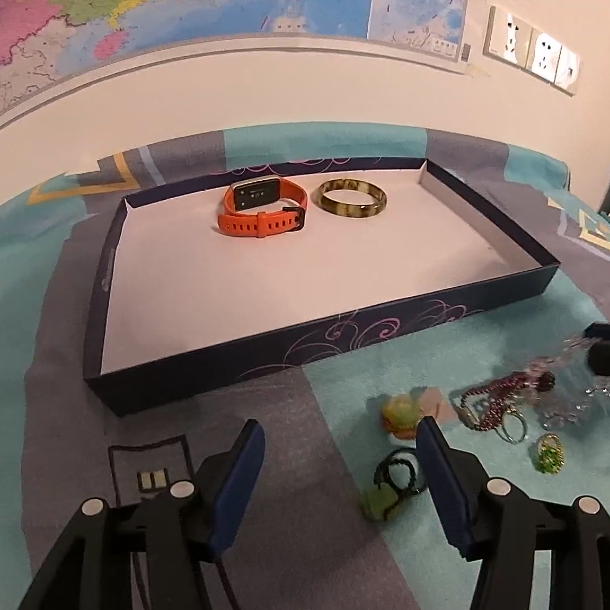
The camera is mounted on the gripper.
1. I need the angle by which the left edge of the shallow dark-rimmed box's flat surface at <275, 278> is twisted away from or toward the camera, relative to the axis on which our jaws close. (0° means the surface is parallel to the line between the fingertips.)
Toward by 6°
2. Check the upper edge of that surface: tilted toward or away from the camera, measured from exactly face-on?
Away
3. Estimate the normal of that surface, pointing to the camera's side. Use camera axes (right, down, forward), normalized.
(0.03, -0.70, -0.72)
